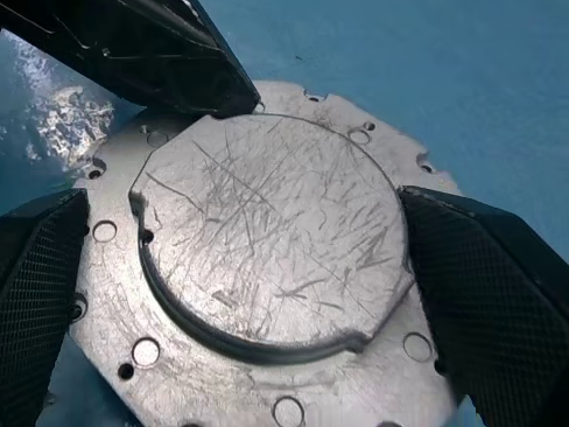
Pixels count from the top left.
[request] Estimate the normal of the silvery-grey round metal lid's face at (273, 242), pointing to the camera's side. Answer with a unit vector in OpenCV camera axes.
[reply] x=0.14, y=-0.49, z=-0.86
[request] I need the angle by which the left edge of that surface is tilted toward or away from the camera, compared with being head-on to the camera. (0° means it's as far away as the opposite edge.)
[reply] Toward the camera by 8°.
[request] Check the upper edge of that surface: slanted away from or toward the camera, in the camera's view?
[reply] Away from the camera.
